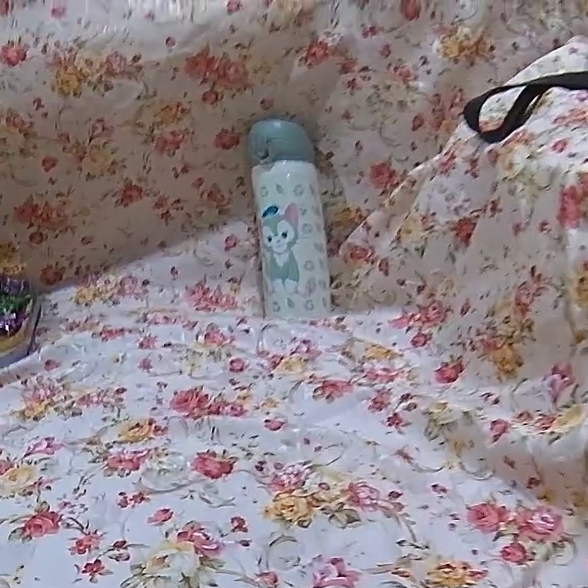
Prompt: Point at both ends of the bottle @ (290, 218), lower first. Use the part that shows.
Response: (302, 320) and (272, 118)

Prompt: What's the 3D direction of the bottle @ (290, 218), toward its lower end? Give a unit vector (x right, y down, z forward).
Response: x=0.07, y=1.00, z=0.03

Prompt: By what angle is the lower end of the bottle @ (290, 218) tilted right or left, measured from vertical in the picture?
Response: 8° right

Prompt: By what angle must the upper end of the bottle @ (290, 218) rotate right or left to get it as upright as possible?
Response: turn it 3° right

